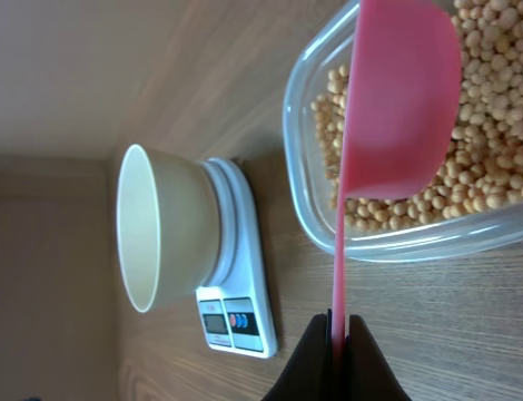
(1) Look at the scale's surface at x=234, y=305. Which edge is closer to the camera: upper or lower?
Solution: upper
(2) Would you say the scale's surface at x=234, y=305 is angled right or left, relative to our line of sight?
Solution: left
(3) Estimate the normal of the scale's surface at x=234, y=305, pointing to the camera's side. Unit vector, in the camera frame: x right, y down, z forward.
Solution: (-0.85, 0.11, -0.52)
